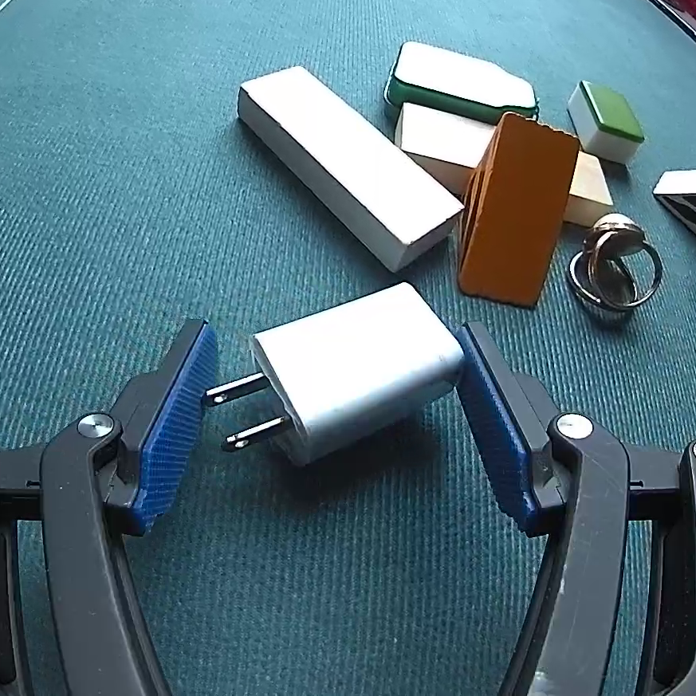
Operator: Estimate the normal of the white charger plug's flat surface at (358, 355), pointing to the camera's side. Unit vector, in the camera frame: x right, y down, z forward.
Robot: x=0.12, y=-0.48, z=-0.87
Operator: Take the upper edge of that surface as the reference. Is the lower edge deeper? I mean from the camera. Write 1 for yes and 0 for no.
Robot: 0
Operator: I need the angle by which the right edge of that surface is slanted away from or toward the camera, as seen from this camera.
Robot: Away from the camera by 9°.
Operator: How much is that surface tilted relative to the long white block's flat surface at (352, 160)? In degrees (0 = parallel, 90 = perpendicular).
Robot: 6°.
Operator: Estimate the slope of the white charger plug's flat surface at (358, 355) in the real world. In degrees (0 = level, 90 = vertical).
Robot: 5°.
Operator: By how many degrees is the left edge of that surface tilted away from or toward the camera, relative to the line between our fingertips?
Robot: Toward the camera by 4°.
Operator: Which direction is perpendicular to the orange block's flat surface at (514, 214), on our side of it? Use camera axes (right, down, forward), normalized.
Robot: x=0.02, y=0.34, z=-0.94
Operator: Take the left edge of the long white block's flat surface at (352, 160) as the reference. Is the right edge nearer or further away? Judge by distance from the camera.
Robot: Further away.
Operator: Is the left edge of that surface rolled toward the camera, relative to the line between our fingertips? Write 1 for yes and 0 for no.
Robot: 1
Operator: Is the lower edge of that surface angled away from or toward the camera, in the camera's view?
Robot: Toward the camera.
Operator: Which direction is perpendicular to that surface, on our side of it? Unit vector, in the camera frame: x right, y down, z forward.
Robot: x=0.18, y=-0.41, z=-0.89
